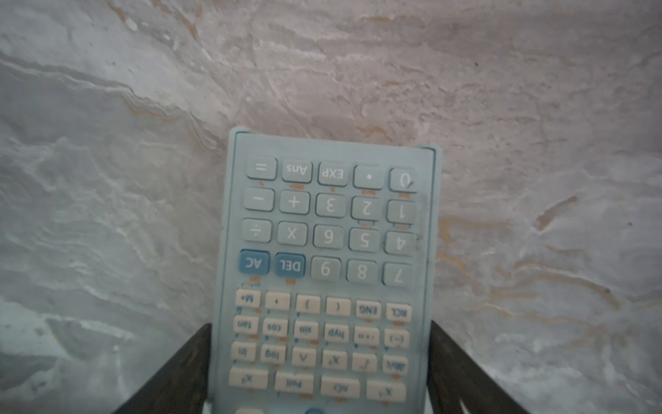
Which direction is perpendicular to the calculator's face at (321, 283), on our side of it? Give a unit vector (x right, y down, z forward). [0.07, -0.01, -1.00]
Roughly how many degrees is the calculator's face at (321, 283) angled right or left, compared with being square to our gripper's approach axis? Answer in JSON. {"direction": "none", "degrees": 0}
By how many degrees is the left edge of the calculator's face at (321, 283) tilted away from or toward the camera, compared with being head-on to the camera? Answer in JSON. {"direction": "toward", "degrees": 2}
